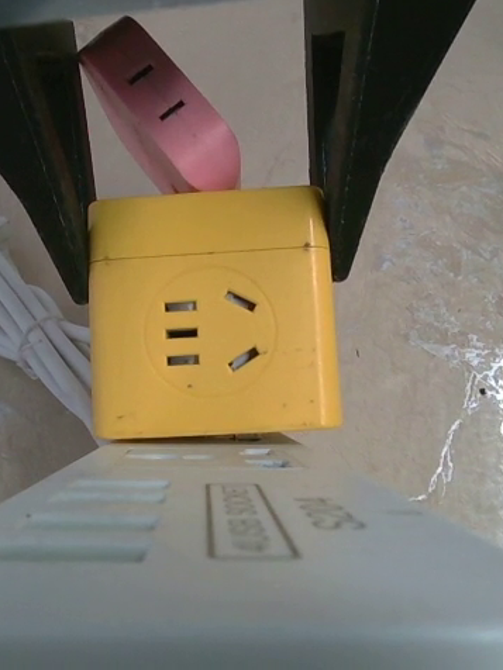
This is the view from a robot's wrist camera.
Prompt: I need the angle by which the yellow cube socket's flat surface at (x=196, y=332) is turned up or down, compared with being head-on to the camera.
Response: up by 7 degrees

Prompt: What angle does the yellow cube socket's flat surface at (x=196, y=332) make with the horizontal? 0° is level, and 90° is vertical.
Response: 22 degrees

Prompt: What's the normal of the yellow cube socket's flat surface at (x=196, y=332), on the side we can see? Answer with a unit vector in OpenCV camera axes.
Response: x=0.02, y=-0.12, z=-0.99

